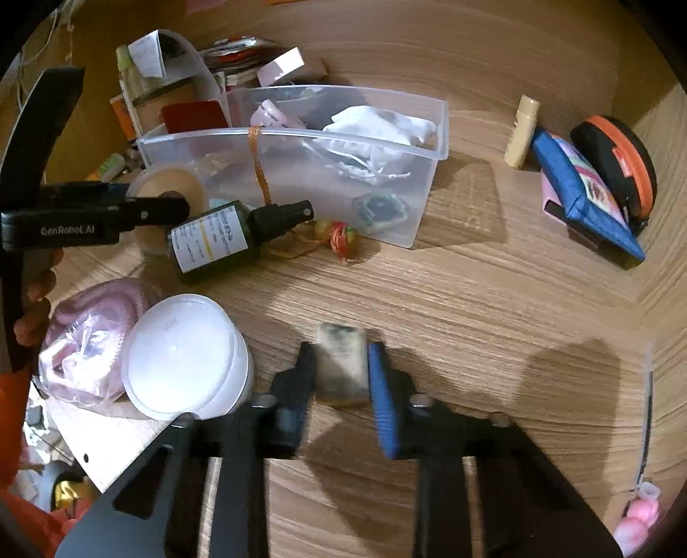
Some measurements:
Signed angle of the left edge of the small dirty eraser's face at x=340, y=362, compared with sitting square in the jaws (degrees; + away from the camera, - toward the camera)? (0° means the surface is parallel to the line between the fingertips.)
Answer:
1
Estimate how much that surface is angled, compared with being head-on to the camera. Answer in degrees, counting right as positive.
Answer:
0
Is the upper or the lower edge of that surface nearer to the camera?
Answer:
The lower edge.
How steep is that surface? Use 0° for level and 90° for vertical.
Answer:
1 deg.
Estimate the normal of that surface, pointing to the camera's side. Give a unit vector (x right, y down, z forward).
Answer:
[0.00, -0.61, -0.79]
